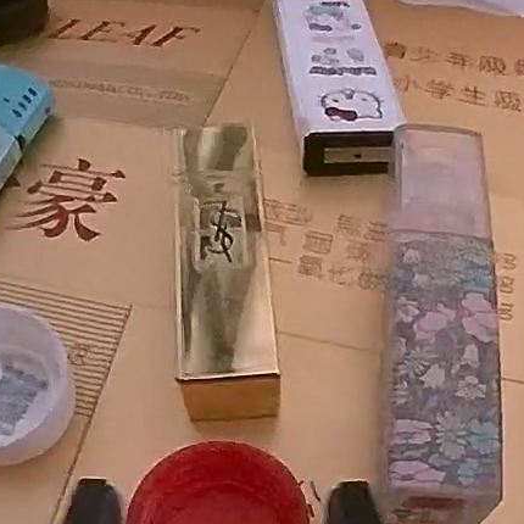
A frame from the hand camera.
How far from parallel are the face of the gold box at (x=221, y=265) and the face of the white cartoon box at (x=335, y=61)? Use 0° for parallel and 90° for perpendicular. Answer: 7°
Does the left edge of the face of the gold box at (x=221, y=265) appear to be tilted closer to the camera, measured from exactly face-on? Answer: no
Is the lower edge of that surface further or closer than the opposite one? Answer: closer
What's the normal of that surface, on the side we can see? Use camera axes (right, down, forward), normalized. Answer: (-0.08, -0.55, -0.83)
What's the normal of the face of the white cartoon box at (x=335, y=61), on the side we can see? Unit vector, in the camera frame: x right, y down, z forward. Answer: (-0.01, -0.63, -0.78)
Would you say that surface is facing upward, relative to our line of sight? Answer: yes
